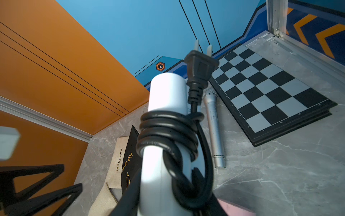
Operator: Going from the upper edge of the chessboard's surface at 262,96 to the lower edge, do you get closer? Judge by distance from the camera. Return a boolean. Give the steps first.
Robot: Normal (right, down, forward): (-0.54, -0.51, -0.67)
Result: true
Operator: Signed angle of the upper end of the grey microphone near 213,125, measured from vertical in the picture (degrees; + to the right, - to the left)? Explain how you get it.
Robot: Ends: upper 209,87; lower 218,167
Result: -6
